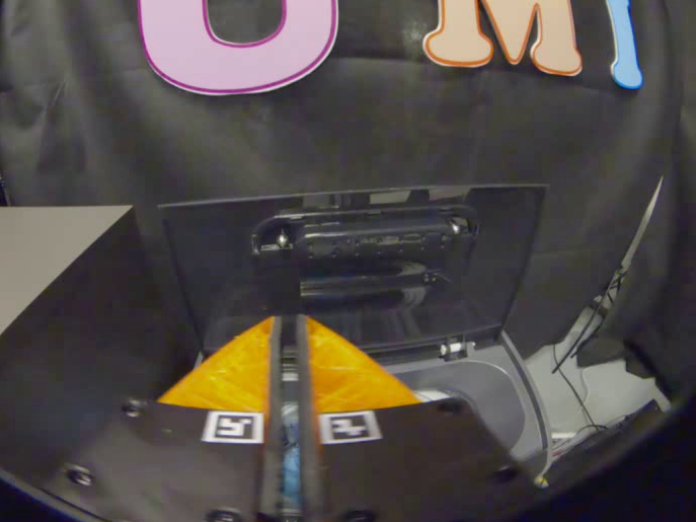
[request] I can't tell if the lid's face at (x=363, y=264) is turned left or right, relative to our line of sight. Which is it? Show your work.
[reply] Normal (right, down, forward): [0.12, 0.56, -0.82]
Result: right
